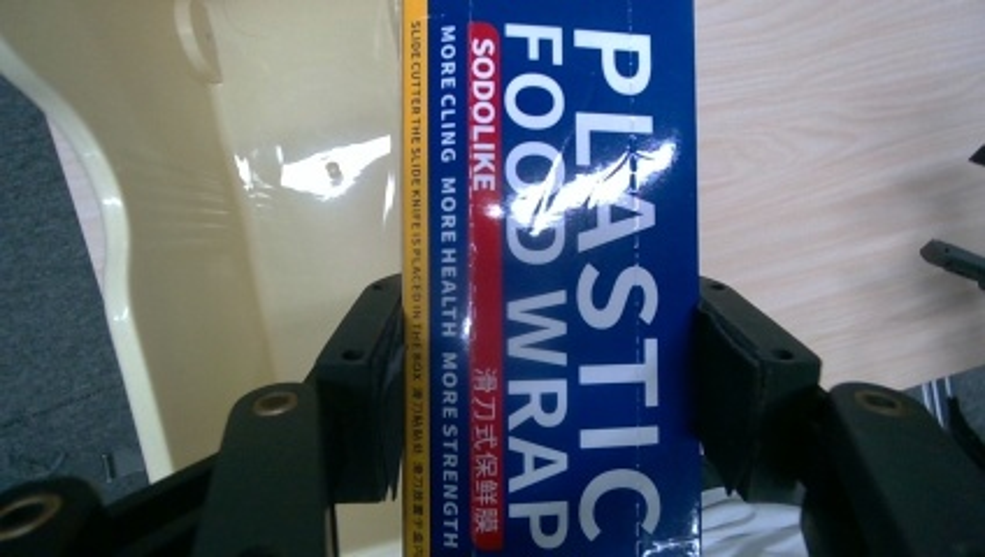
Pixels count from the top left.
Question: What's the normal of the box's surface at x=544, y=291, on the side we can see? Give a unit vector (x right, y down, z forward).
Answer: (0.10, -0.06, -0.99)

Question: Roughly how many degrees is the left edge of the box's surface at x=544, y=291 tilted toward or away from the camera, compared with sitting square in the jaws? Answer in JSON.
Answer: {"direction": "toward", "degrees": 6}

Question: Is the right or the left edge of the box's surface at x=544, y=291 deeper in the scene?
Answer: Right

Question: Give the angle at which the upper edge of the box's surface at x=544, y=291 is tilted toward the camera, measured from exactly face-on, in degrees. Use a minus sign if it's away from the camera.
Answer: -2

